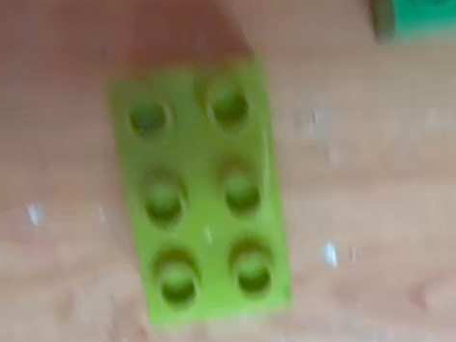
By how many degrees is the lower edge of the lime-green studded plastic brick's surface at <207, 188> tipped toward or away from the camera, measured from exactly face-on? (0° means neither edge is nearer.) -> Away by 1 deg
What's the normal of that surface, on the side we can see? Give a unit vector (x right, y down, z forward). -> (0.02, 0.00, -1.00)
